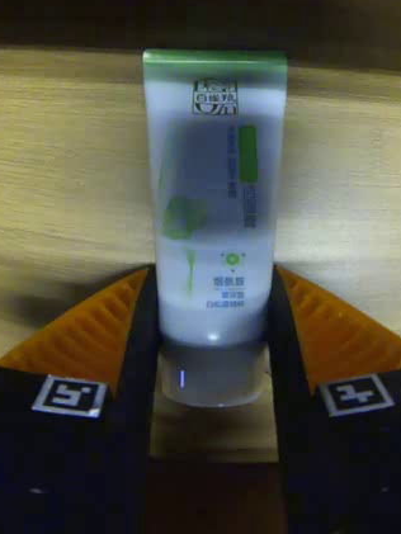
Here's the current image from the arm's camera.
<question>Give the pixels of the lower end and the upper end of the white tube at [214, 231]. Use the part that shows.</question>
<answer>[205, 408] and [222, 50]</answer>
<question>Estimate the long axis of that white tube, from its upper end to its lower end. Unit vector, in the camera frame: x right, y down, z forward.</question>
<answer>[-0.03, 0.89, 0.46]</answer>
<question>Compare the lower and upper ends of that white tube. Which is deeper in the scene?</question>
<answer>lower</answer>
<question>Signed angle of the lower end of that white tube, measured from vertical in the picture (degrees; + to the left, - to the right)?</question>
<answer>3</answer>
